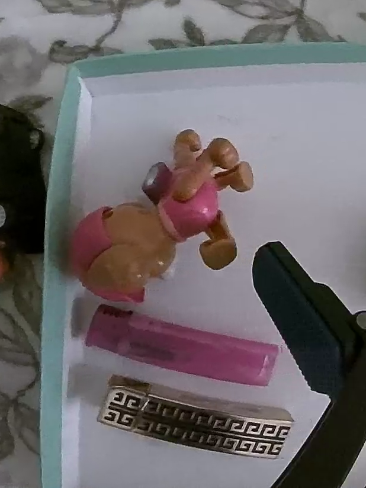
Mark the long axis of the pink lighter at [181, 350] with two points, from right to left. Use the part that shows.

[274, 367] and [90, 323]

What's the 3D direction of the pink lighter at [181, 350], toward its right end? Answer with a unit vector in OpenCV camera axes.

x=0.97, y=0.23, z=-0.06

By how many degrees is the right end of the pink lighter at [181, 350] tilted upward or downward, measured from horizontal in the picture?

13° down

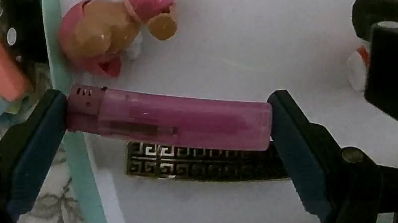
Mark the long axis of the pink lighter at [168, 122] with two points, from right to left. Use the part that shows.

[270, 128] and [66, 106]

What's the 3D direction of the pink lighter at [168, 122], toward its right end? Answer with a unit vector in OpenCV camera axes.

x=0.99, y=0.09, z=0.04

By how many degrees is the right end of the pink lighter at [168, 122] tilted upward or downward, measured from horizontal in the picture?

6° down

